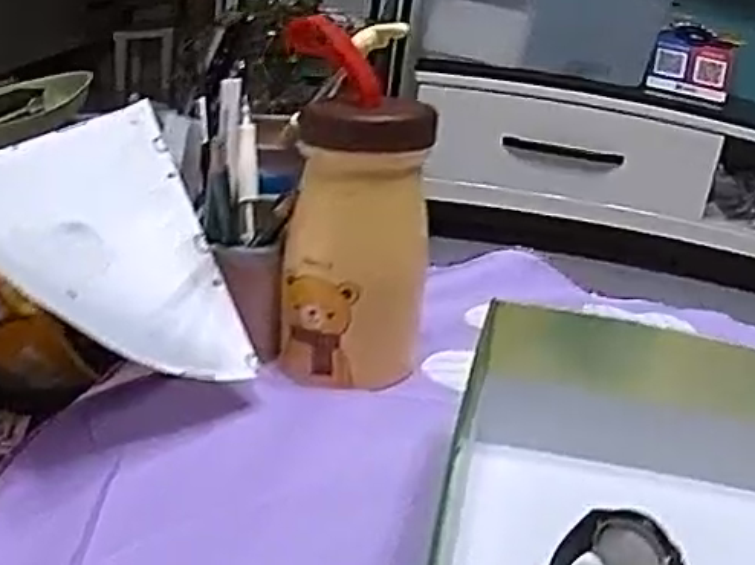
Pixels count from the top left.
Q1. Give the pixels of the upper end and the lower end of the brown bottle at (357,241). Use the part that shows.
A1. (365,97) and (352,388)

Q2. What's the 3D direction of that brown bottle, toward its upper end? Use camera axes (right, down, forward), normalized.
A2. [0.03, -0.96, -0.28]

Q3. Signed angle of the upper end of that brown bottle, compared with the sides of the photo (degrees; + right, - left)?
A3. 3

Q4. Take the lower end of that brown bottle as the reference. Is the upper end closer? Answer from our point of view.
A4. Yes.

